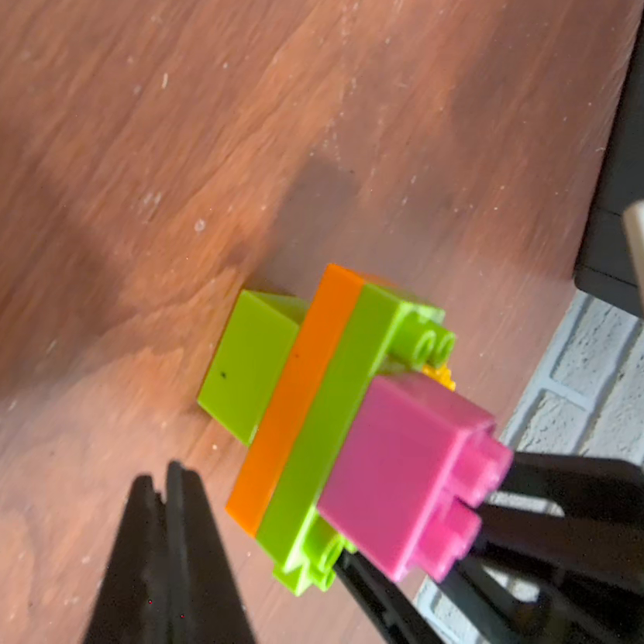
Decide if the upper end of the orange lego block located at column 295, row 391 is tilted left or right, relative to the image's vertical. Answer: right
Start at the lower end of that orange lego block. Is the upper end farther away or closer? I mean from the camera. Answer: closer
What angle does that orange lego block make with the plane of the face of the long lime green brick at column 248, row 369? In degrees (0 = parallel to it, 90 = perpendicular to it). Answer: 0°
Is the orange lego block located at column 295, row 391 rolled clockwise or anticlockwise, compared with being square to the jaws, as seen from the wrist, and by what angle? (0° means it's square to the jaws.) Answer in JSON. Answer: {"direction": "clockwise", "degrees": 22}
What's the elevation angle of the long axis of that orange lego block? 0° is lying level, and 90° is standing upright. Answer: 2°
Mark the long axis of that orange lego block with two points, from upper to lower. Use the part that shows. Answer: column 347, row 268 and column 237, row 526
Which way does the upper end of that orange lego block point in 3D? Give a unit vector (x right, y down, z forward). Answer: x=0.41, y=-0.88, z=-0.25
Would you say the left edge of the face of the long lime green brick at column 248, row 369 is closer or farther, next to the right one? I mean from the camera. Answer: farther
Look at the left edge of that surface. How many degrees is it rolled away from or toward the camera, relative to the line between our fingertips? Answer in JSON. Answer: {"direction": "away", "degrees": 40}
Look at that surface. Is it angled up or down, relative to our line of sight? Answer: down
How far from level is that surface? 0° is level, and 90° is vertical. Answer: 85°
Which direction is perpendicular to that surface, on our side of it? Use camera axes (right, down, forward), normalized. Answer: x=-0.41, y=0.07, z=-0.91
